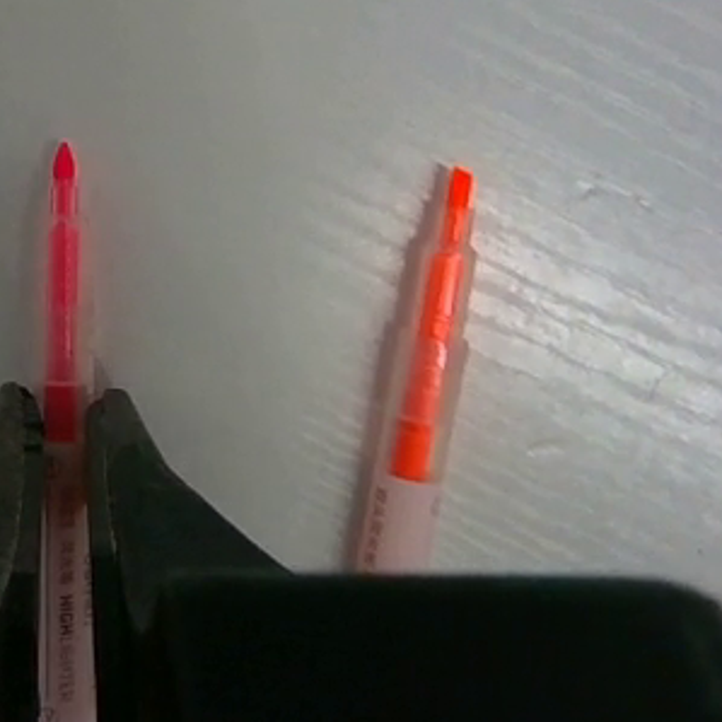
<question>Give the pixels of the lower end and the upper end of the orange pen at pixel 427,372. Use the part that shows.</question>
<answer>389,578 and 462,169</answer>
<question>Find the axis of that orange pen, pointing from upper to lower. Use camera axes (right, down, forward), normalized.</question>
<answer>x=-0.17, y=0.98, z=0.13</answer>
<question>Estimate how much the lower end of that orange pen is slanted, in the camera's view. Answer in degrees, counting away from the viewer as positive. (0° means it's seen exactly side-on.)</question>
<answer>8</answer>
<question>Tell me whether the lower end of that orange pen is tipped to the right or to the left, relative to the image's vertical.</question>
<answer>Left.</answer>
